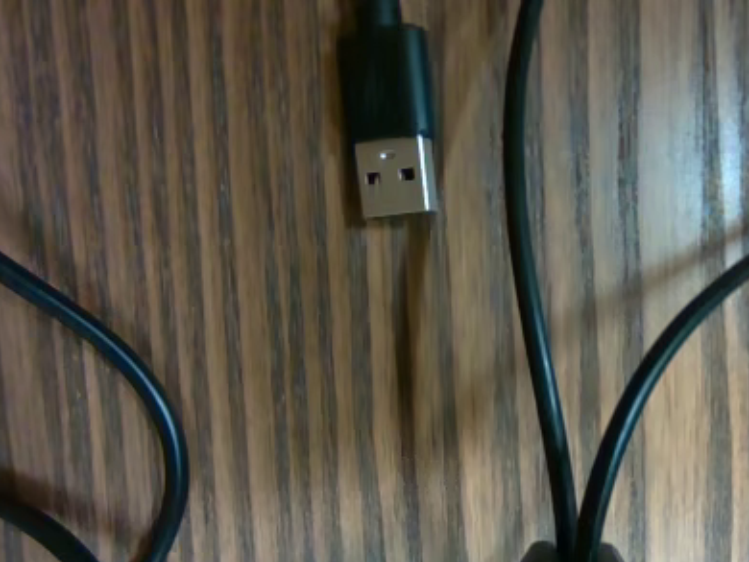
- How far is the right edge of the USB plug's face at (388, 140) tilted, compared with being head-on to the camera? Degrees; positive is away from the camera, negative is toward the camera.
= -16
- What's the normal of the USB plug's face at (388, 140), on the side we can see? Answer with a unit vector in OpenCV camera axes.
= (-0.30, 0.10, -0.95)
